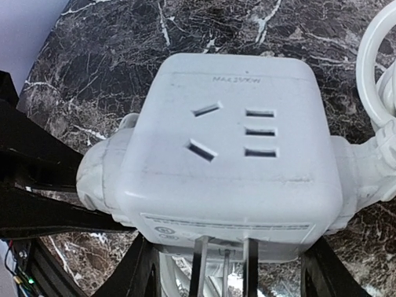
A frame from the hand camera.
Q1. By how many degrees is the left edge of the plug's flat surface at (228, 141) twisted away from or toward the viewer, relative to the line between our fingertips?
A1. 0 degrees

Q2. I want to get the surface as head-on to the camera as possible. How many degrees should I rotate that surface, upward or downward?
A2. turn it downward by 34 degrees

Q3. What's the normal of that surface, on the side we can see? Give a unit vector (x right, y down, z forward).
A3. [-0.13, -0.54, -0.83]

